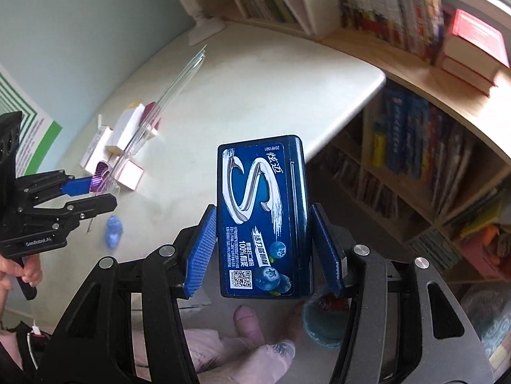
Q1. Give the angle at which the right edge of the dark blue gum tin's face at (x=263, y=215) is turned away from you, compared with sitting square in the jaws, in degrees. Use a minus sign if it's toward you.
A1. -10

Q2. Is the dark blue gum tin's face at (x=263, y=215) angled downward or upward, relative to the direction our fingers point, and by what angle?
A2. 36 deg upward

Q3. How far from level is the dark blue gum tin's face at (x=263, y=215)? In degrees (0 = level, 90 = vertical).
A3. 13 deg

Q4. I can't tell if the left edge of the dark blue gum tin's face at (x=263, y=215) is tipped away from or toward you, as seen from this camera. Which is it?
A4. away from me

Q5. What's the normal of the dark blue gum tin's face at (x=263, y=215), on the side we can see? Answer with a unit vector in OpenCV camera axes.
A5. [-0.20, -0.21, -0.96]

